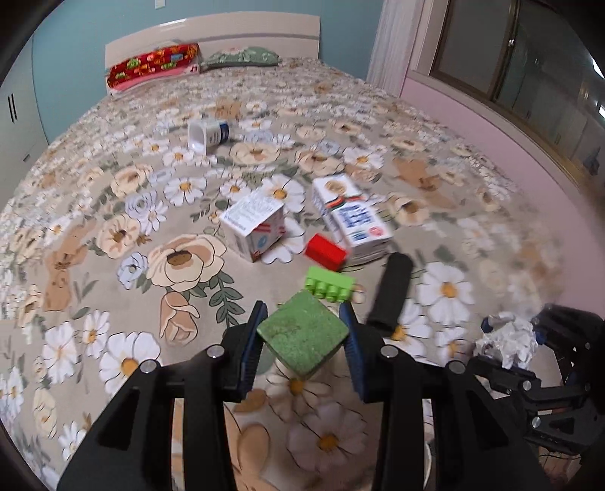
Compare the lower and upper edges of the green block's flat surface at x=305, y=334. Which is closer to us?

lower

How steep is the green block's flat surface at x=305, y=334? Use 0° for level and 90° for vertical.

6 degrees

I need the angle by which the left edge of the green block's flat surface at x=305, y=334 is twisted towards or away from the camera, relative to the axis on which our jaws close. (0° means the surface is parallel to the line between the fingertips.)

away by 1 degree

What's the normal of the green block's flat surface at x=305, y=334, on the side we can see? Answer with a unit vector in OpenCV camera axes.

(-0.01, -0.65, -0.76)

